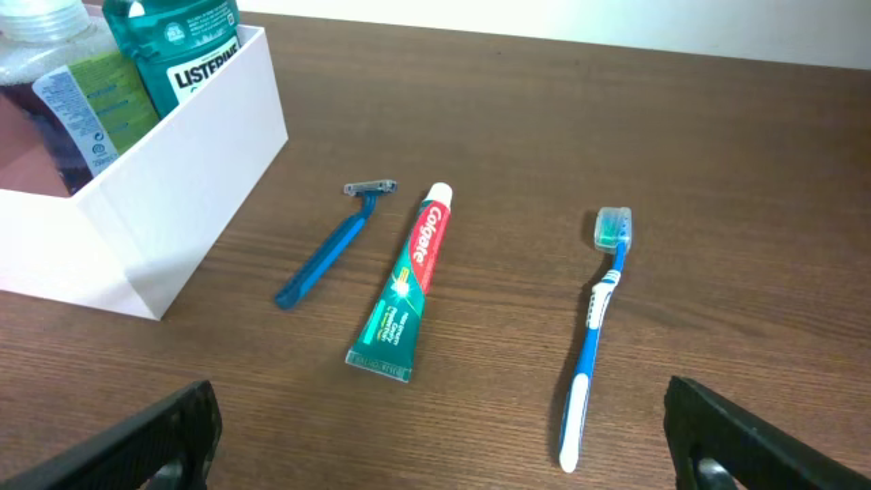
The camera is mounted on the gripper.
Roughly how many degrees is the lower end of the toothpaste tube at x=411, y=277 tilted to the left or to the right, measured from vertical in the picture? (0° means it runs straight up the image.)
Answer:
to the left by 21°
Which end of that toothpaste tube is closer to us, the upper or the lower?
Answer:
the lower end
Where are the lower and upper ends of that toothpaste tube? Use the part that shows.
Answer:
x=375, y=373 and x=446, y=184
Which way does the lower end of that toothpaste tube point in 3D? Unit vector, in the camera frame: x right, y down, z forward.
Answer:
(-0.26, 0.75, -0.61)
